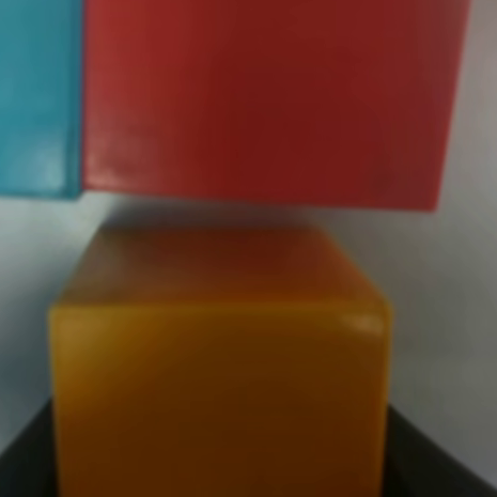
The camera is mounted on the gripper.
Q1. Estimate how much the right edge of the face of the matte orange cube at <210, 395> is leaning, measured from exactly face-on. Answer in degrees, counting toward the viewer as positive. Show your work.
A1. Normal (right, down, forward): [0.08, 0.35, -0.93]
Result: -2

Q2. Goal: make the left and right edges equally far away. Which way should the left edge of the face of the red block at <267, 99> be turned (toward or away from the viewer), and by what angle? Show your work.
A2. Normal (right, down, forward): [0.11, 0.21, -0.97]
Result: Turn it 8° away from the viewer

